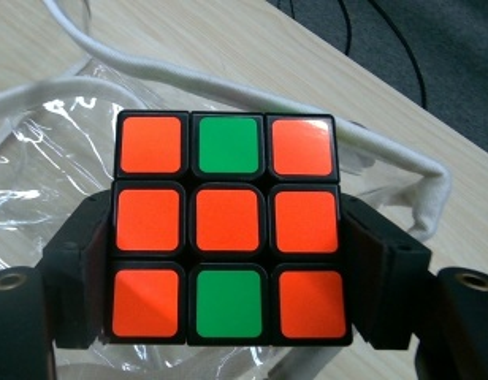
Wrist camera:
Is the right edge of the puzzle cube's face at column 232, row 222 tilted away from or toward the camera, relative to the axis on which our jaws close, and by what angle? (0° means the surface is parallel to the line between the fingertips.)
Away from the camera by 1°
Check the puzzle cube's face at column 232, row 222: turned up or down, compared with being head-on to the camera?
Up
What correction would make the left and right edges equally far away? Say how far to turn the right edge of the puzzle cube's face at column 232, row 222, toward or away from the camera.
Turn it toward the camera by 8°
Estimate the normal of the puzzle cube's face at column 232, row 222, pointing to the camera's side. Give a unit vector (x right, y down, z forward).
[0.17, -0.23, -0.96]
